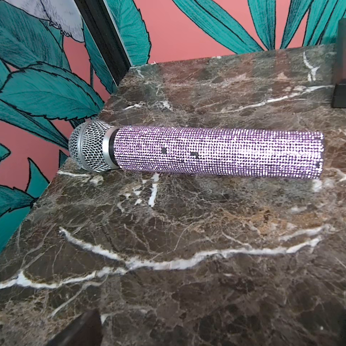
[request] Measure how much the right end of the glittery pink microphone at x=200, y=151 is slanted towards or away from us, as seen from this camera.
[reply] 22 deg towards
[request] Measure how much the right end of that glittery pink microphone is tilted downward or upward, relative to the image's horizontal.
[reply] 3 deg down
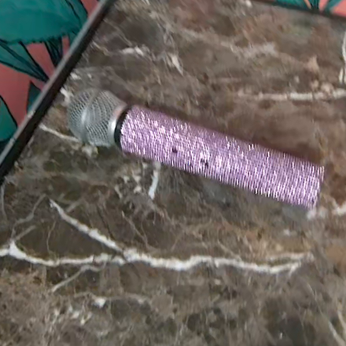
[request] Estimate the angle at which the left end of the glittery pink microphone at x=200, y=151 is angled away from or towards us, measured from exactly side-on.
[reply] 12 deg away
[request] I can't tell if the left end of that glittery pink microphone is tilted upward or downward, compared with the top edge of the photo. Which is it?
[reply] Up
